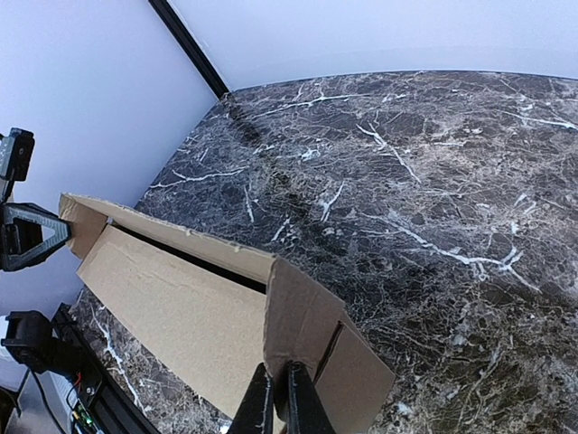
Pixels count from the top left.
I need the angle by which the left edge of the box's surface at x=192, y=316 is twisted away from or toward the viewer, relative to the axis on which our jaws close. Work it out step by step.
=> Normal (right, down, forward): [-0.46, -0.51, -0.73]
Line between the fingertips: [1.00, -0.01, 0.02]
Result: 28 deg away
